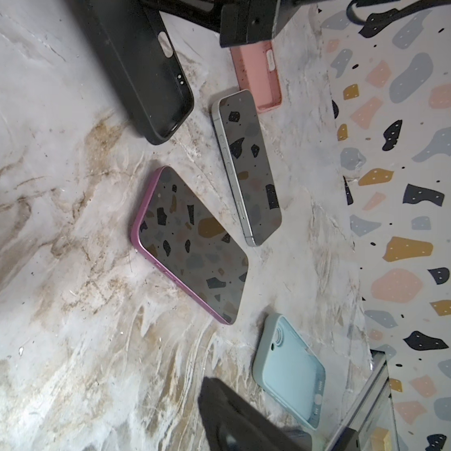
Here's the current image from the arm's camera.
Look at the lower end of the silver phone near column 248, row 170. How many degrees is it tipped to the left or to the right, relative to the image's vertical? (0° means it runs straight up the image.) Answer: 14° right
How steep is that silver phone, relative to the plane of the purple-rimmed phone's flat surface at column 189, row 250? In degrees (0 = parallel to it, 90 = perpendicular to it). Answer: 1°
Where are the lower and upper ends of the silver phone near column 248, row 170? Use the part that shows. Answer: column 266, row 244 and column 230, row 94
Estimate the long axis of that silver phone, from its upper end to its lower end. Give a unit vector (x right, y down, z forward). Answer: (0.24, 0.94, 0.25)
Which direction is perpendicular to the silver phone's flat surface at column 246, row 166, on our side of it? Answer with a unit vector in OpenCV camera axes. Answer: (0.85, -0.08, -0.52)
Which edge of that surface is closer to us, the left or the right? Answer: left
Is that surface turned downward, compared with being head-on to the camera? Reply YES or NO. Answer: NO
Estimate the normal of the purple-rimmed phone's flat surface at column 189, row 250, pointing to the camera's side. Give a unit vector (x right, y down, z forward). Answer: (0.88, -0.08, -0.47)
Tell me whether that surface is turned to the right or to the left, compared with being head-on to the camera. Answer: right
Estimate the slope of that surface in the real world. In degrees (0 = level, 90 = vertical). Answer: 2°
